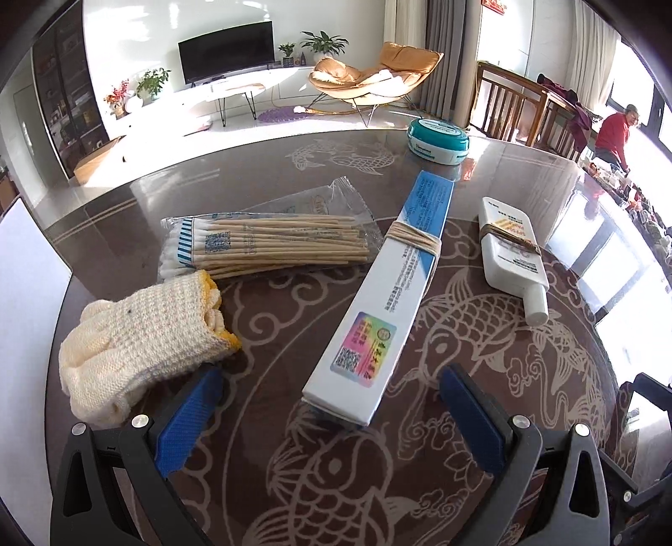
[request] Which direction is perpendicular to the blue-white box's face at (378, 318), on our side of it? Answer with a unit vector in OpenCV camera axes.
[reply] x=0.03, y=-0.60, z=-0.80
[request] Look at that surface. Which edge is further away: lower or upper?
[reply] Upper.
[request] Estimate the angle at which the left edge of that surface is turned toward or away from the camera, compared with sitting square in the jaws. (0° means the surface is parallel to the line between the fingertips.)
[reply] 0 degrees.
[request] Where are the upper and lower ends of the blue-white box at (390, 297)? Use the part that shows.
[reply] (437, 175) and (332, 416)
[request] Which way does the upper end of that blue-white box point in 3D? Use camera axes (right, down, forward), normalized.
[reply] x=0.44, y=-0.71, z=0.54
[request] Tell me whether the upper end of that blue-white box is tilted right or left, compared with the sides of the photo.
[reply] Right.
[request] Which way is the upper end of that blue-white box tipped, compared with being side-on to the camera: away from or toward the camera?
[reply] Away.
